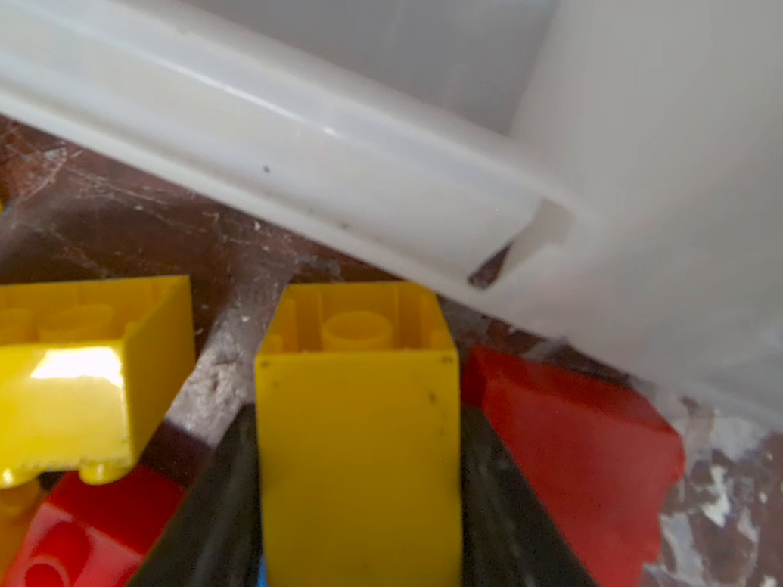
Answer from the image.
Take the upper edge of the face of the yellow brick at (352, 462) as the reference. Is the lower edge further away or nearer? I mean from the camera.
further away
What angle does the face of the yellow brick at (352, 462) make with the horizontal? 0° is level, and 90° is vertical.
3 degrees
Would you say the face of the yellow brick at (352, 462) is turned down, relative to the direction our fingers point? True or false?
false
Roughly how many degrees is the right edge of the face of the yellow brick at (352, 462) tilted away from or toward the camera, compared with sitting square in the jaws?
1 degree toward the camera
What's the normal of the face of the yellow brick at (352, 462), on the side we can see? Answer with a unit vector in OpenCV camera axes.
[0.06, 0.32, -0.95]
